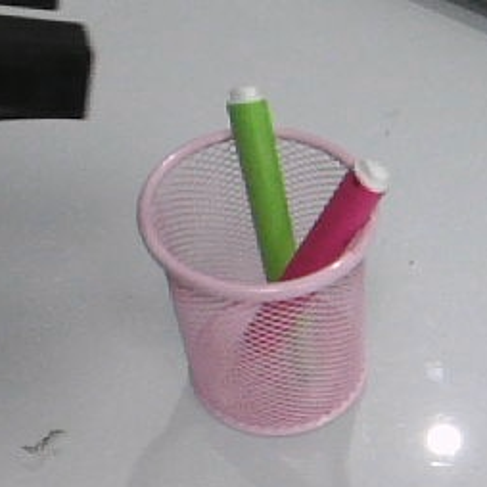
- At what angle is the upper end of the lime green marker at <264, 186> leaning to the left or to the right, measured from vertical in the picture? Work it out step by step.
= Ends: upper <244, 87>; lower <283, 279>
Result: Left by 12°
